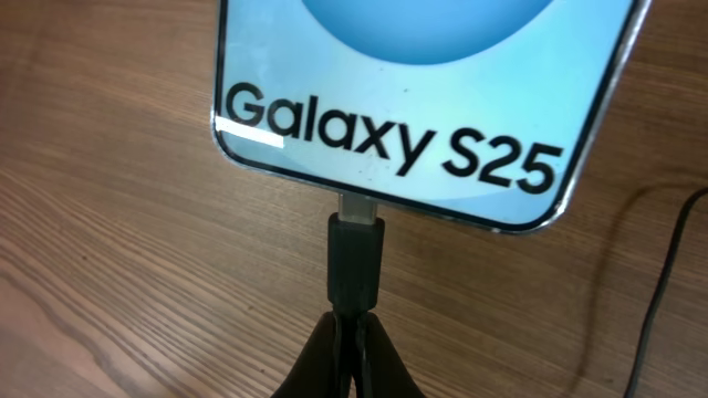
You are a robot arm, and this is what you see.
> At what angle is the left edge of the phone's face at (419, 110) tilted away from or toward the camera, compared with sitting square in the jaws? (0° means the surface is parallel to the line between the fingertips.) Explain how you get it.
Normal (right, down, forward): [-0.21, 0.22, -0.95]
Line between the fingertips: [1.00, 0.01, 0.00]
Result: Away by 12 degrees.
